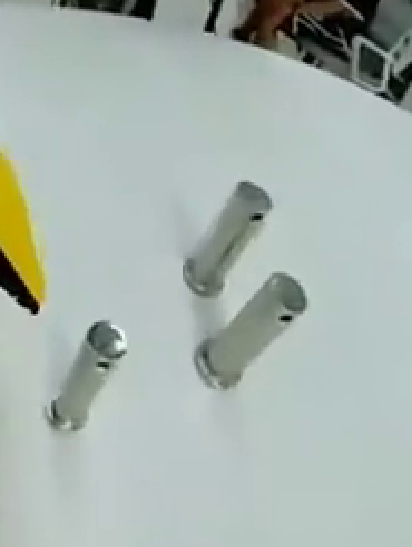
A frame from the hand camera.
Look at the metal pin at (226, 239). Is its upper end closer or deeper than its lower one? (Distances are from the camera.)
closer
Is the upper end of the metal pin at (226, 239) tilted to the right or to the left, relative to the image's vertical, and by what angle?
34 degrees right
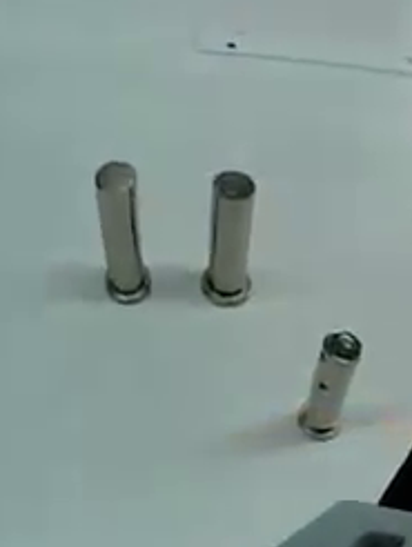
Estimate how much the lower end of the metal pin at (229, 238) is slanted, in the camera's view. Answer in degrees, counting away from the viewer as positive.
45
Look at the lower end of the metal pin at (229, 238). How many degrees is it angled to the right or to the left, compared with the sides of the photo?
5 degrees left
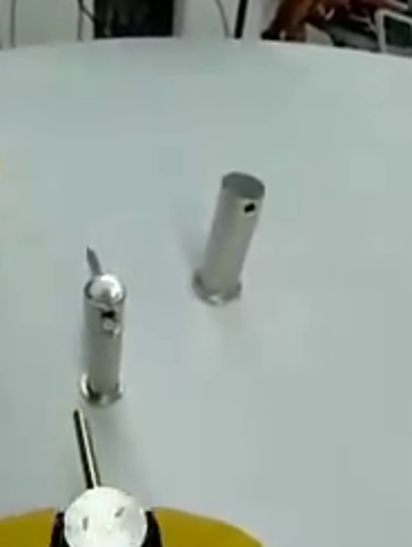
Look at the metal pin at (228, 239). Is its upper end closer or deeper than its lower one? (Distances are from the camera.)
closer
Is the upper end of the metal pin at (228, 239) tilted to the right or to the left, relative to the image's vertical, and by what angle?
15 degrees right
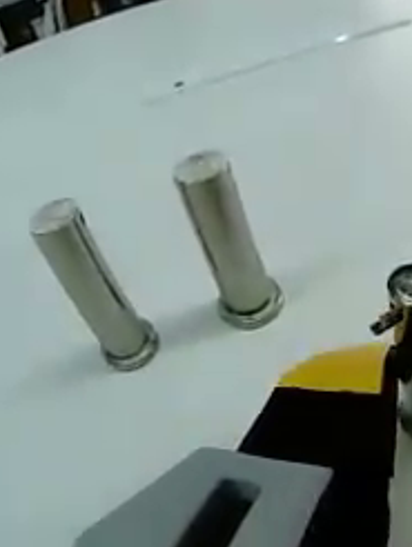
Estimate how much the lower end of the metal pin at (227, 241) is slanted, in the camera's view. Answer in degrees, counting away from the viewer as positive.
38
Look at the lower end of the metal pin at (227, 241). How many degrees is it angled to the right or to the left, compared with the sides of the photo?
20 degrees right
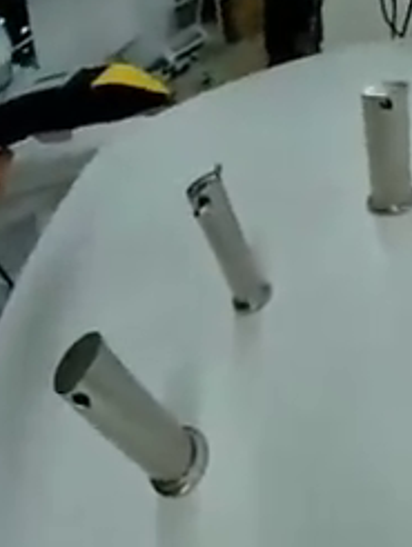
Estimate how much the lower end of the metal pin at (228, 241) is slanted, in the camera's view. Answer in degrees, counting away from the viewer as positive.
35
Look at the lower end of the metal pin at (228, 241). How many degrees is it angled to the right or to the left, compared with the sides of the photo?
25 degrees right
